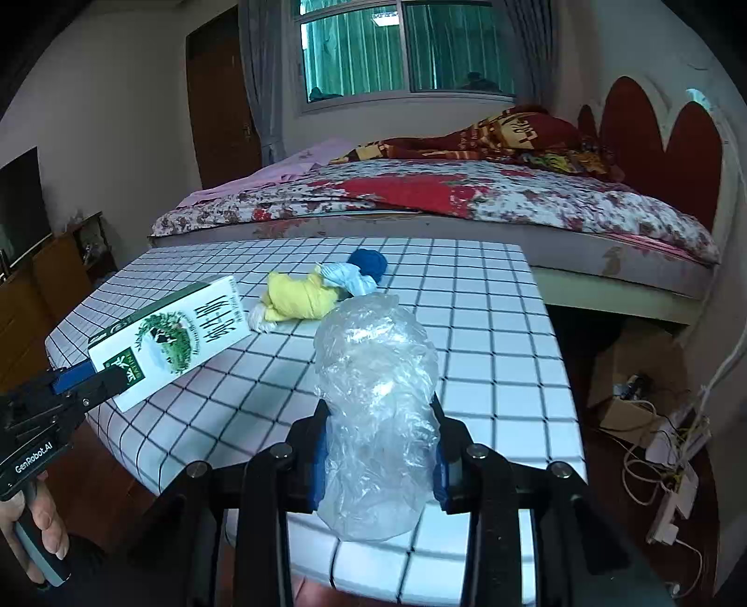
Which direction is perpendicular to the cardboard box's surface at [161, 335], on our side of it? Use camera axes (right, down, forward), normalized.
x=0.69, y=0.18, z=-0.70
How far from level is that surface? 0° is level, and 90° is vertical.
81 degrees
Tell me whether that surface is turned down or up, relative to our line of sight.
down
